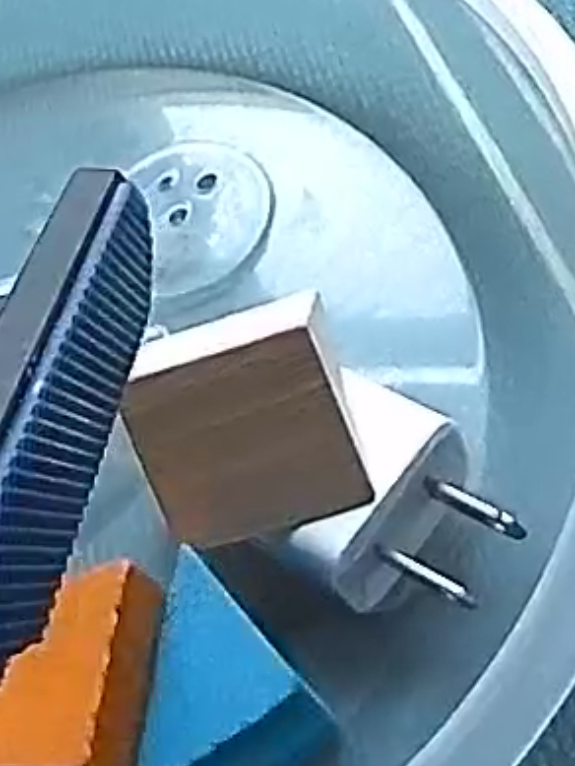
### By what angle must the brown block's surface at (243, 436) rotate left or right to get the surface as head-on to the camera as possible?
turn it right by 8°

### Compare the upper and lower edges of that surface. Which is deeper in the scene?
the lower edge

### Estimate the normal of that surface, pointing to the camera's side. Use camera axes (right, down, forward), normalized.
x=-0.10, y=0.24, z=-0.97

